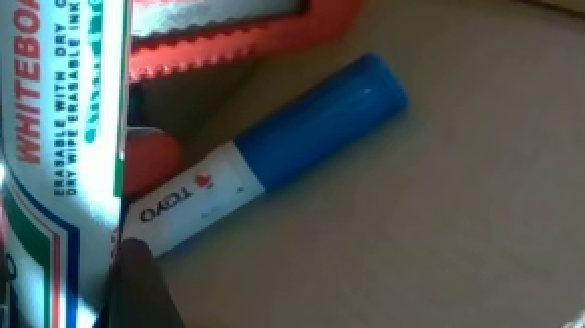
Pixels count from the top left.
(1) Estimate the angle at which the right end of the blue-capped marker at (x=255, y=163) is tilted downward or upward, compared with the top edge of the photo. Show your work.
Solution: Ends: right (x=396, y=78); left (x=124, y=240)
Result: up by 31 degrees
